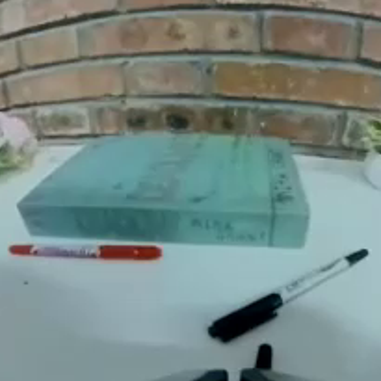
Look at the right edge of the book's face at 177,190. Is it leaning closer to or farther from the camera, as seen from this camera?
closer
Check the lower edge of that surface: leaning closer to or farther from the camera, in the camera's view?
closer
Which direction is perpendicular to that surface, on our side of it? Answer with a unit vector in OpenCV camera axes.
[-0.07, -0.86, -0.50]
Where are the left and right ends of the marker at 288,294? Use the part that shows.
211,337 and 364,248
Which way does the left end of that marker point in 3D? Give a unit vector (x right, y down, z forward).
[-0.89, 0.24, -0.38]
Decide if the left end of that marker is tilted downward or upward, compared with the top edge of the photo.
down
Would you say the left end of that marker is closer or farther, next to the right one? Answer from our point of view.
closer
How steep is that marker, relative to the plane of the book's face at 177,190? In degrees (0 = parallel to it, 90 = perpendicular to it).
3°
